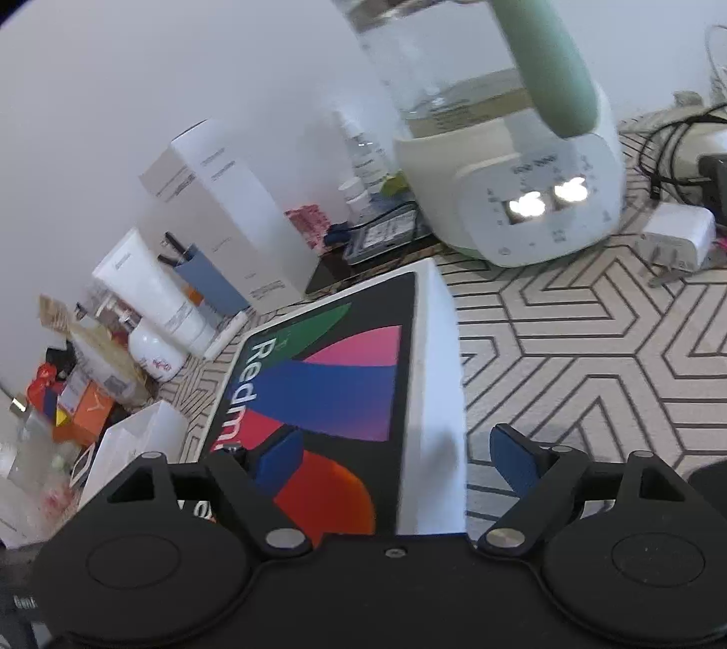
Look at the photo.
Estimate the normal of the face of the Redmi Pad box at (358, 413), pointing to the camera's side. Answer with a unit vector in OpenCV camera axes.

x=-0.53, y=-0.65, z=-0.54

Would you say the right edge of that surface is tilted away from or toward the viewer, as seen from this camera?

toward the viewer

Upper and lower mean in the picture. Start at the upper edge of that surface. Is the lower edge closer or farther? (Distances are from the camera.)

closer

